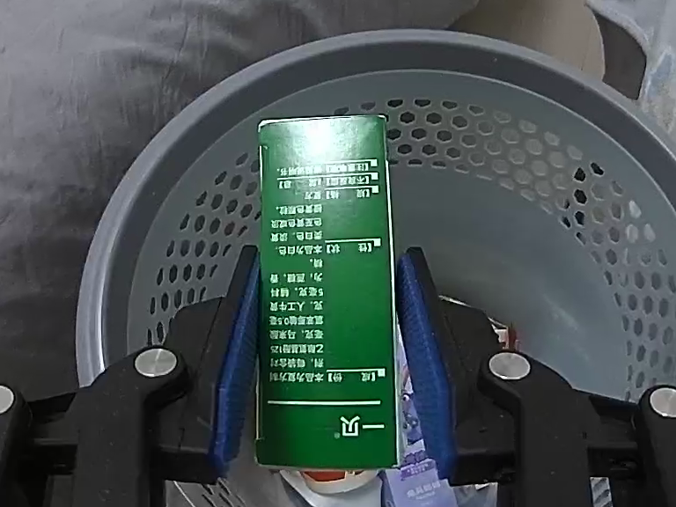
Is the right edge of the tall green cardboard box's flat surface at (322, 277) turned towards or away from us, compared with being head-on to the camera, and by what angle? Towards by 6 deg
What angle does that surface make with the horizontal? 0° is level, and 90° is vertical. 17 deg
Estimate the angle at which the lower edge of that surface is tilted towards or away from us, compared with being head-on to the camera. Towards by 8 deg
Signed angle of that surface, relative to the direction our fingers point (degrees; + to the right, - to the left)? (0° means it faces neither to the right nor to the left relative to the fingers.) -7
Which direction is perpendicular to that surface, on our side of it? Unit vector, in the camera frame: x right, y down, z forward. [-0.07, -0.18, -0.98]
